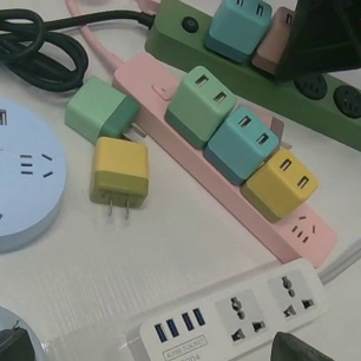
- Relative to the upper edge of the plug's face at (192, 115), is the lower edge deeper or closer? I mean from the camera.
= Deeper.
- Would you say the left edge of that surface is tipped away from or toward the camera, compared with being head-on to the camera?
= Away from the camera.
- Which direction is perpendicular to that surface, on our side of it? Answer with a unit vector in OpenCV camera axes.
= (-0.59, 0.54, -0.61)
